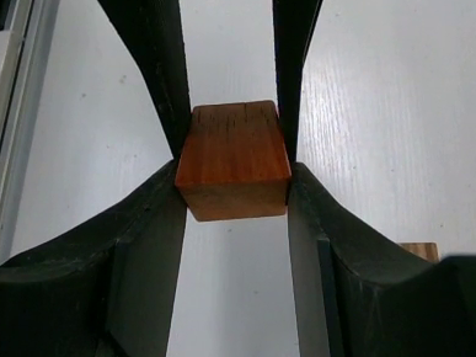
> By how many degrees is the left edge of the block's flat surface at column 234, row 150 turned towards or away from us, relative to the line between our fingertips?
Away by 3 degrees.
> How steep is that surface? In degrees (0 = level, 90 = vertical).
39 degrees.
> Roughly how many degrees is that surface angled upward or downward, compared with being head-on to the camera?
Up by 59 degrees.
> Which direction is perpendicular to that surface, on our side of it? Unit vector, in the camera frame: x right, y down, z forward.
(-0.06, -0.82, -0.57)
